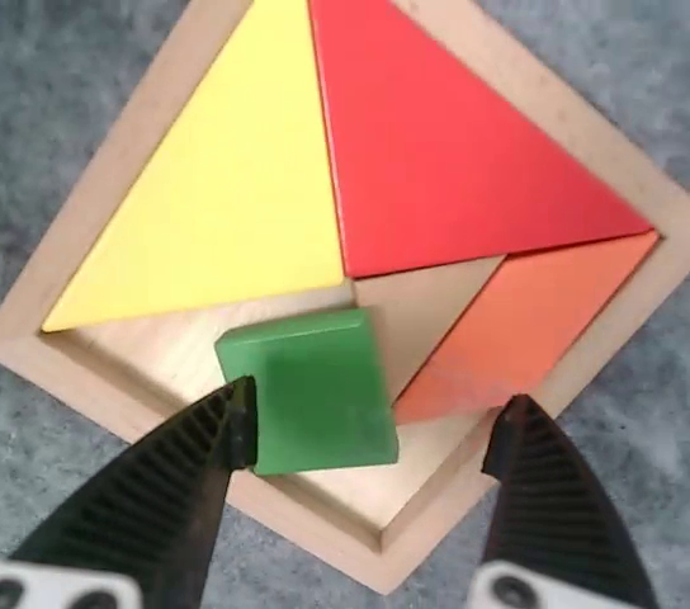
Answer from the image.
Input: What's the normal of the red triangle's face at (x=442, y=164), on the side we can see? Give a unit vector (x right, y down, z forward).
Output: [0.13, 0.26, -0.96]
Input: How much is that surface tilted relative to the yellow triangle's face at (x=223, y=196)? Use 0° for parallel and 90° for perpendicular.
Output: 1 deg.
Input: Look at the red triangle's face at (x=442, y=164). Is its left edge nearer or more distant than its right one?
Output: Nearer.
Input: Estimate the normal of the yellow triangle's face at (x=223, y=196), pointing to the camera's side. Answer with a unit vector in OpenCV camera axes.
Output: [0.12, 0.26, -0.96]
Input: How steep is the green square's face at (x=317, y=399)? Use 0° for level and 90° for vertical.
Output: 8 deg.
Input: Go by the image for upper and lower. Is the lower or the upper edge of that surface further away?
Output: Lower.
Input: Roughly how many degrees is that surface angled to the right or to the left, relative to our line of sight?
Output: 4 deg left.
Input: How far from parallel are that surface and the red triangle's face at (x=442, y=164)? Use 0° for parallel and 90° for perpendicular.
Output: 9 deg.
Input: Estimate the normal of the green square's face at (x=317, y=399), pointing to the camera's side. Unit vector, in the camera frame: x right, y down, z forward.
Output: [-0.01, 0.30, -0.95]
